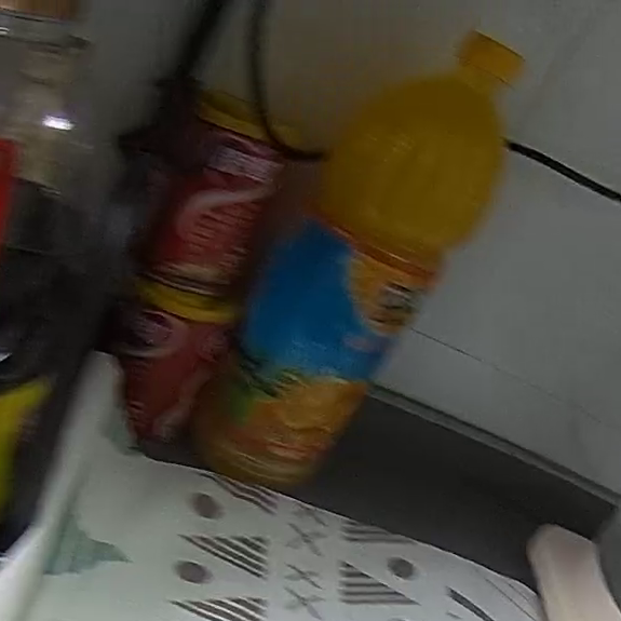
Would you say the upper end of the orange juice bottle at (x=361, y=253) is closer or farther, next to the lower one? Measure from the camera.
closer
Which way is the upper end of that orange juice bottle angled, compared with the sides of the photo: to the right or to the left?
right
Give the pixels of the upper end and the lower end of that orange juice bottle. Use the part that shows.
(x=493, y=40) and (x=237, y=479)
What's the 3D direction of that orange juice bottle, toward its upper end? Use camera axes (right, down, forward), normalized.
(0.44, -0.85, -0.30)
